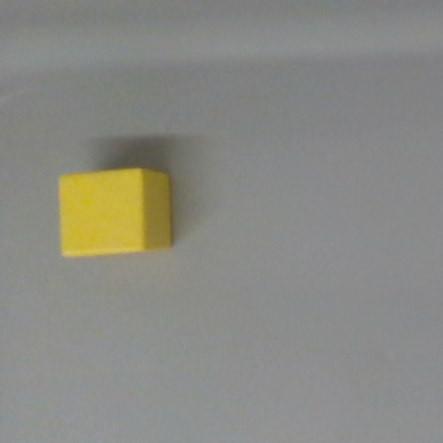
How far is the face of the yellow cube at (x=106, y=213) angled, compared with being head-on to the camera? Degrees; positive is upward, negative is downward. 6
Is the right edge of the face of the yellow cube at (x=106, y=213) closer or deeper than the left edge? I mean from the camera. Closer.
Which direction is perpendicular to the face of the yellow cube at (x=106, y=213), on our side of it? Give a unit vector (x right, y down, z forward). [-0.25, -0.08, -0.97]
